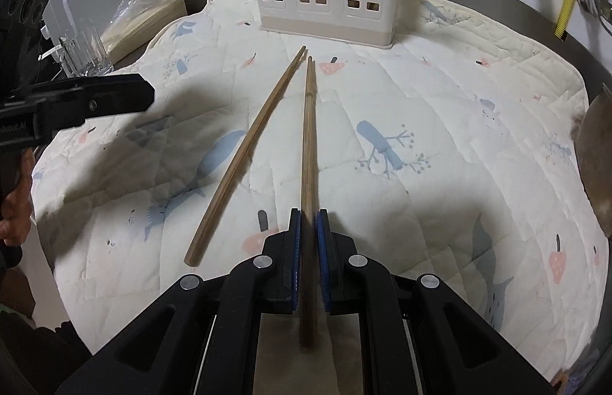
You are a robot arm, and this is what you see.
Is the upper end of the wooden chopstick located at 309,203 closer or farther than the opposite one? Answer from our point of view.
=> Farther.
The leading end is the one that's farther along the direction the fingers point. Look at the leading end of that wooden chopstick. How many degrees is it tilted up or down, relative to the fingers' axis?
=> Up by 38°.
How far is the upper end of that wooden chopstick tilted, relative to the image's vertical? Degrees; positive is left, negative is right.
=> -1
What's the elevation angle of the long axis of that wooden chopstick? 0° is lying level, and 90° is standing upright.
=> 1°.
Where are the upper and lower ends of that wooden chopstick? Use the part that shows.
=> 310,56 and 307,348
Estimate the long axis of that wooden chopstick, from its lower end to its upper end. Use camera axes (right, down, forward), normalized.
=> [0.02, -0.89, 0.47]
